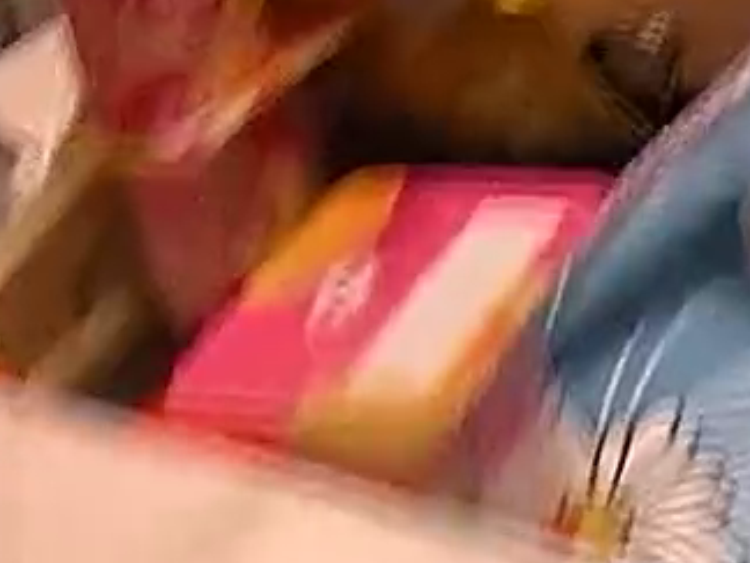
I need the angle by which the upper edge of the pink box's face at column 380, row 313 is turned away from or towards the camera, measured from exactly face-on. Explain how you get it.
Normal (right, down, forward): [-0.26, -0.81, -0.53]
Result: 55° away from the camera.

